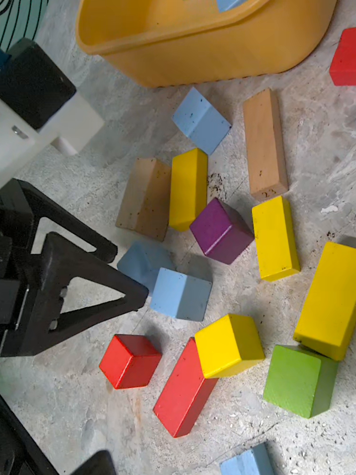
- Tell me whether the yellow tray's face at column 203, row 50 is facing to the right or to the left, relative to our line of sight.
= left
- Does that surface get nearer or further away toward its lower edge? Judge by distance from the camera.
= further away
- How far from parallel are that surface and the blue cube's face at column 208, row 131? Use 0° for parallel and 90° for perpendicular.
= 58 degrees
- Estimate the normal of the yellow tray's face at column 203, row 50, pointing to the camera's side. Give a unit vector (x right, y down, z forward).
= (-0.19, 0.98, -0.02)
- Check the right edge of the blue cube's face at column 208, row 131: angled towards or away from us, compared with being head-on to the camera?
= away
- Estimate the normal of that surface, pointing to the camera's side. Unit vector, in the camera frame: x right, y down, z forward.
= (0.32, 0.59, -0.74)
